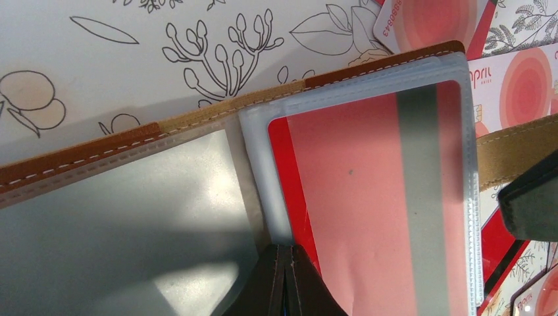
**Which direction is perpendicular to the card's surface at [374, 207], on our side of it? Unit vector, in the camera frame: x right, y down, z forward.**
(-0.03, 0.32, -0.95)

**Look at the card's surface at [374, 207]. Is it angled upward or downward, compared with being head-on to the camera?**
Down.

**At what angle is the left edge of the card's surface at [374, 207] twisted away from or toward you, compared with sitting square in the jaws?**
0°.

